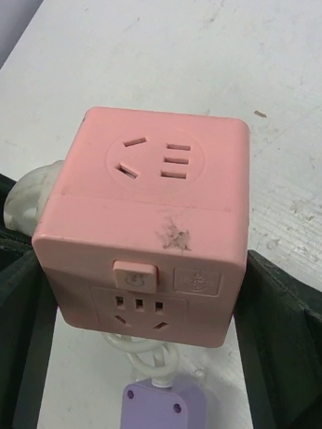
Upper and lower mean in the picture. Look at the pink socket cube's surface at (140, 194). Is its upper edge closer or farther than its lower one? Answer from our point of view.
Farther
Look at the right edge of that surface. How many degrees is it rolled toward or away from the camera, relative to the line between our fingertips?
Toward the camera by 1°
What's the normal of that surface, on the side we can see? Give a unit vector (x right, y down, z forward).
x=0.00, y=-0.62, z=-0.79
